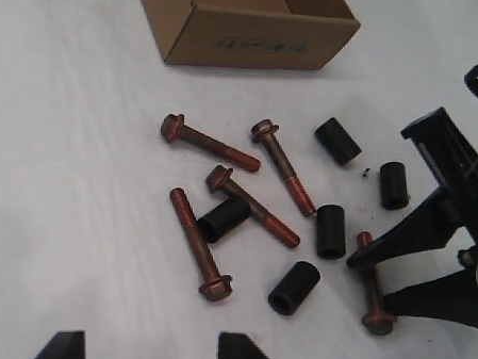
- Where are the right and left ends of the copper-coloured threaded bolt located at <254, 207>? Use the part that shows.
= <297, 246> and <213, 170>
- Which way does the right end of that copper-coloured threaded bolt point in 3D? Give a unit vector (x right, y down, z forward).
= x=0.73, y=0.67, z=0.15
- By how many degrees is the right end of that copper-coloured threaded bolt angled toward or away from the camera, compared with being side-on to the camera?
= Away from the camera by 12 degrees
